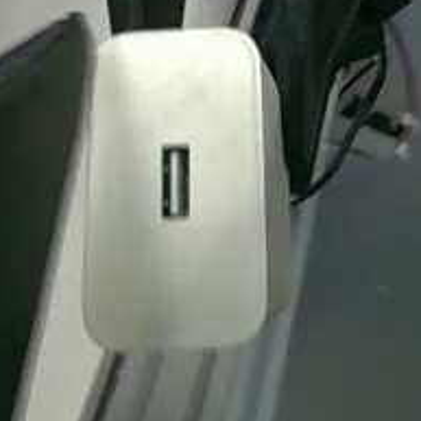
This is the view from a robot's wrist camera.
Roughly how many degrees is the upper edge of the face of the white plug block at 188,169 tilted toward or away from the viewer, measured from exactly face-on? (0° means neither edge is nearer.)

7° away

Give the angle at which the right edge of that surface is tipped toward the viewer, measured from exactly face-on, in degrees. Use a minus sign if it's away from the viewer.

10

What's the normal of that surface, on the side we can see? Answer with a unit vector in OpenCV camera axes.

[-0.15, -0.08, -0.99]

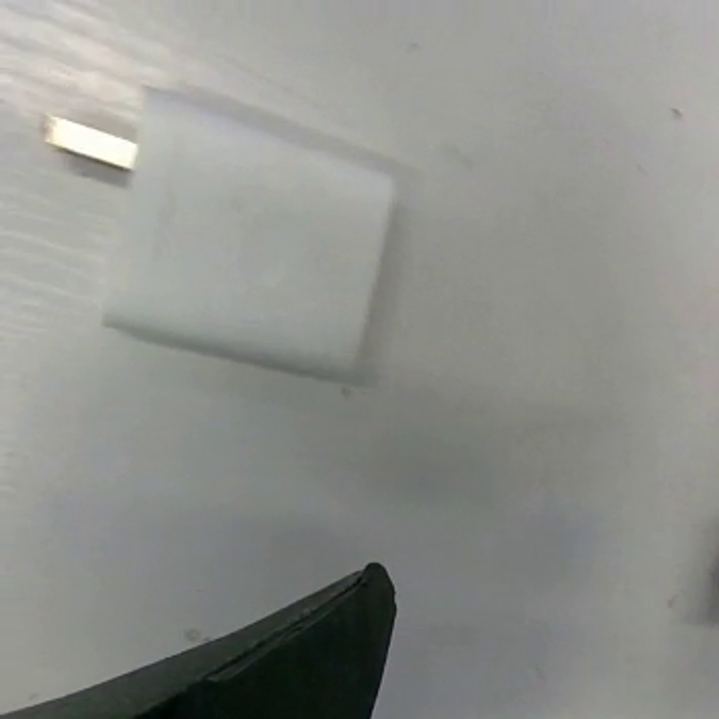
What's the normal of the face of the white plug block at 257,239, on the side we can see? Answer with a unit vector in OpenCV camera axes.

[0.23, 0.10, -0.97]

